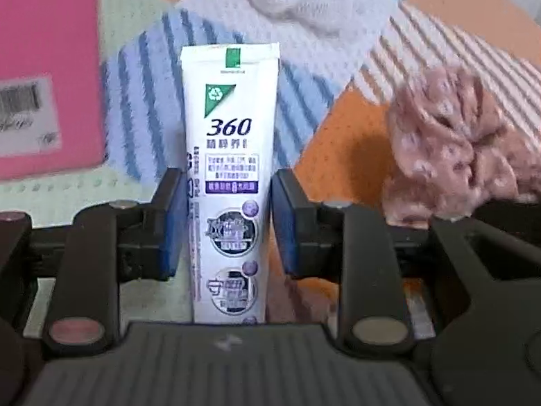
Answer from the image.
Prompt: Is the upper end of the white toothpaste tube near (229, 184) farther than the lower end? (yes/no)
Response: No

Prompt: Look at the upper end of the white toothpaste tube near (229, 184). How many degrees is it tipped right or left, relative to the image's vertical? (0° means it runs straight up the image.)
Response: 0°

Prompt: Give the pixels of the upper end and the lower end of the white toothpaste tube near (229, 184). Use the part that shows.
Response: (230, 43) and (228, 323)

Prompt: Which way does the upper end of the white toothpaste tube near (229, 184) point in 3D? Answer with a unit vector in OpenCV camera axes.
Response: x=0.02, y=-0.94, z=-0.35

